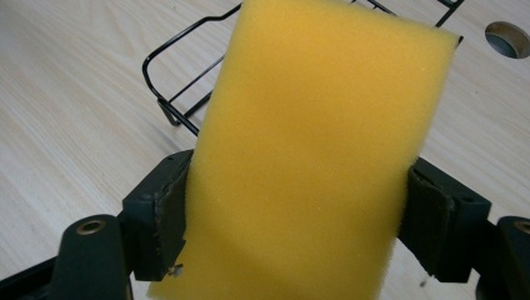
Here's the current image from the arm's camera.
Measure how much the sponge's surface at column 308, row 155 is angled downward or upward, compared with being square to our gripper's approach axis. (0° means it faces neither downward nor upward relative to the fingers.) 15 deg upward
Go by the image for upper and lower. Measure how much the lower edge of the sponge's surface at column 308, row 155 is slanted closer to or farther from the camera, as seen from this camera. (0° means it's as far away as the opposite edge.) 4 deg farther from the camera
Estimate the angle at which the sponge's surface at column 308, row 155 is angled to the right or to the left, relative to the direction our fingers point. 3 deg to the left
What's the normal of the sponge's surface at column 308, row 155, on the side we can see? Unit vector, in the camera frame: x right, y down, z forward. (-0.05, 0.05, -1.00)
